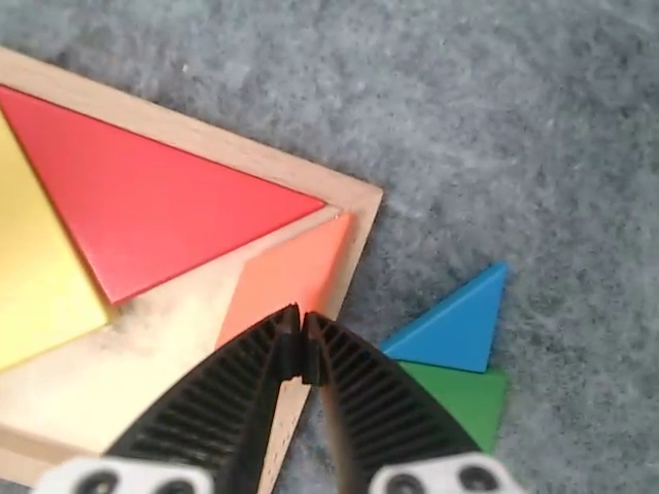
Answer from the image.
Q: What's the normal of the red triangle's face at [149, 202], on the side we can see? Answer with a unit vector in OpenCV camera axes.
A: (0.04, 0.12, -0.99)
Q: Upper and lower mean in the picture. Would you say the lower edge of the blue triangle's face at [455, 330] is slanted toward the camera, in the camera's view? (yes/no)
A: no
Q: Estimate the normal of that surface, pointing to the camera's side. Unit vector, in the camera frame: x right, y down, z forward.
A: (0.03, 0.14, -0.99)
